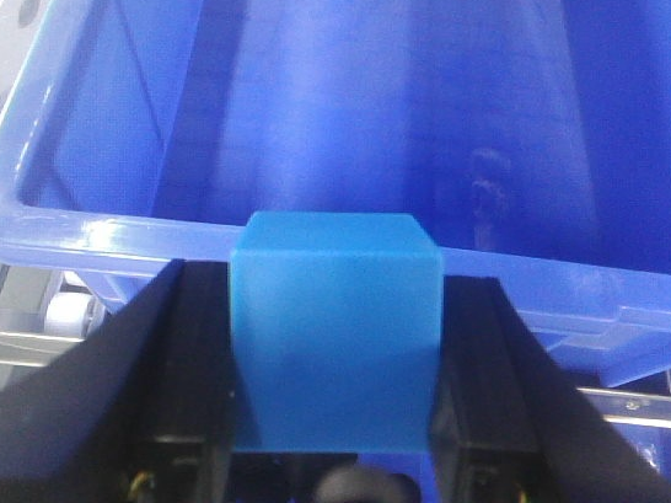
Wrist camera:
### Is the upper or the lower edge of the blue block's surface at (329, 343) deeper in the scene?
the lower edge

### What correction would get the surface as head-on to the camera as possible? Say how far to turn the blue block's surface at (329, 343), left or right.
turn it 2 deg left

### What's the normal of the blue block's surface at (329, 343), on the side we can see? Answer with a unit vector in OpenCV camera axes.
(0.04, 0.38, -0.93)

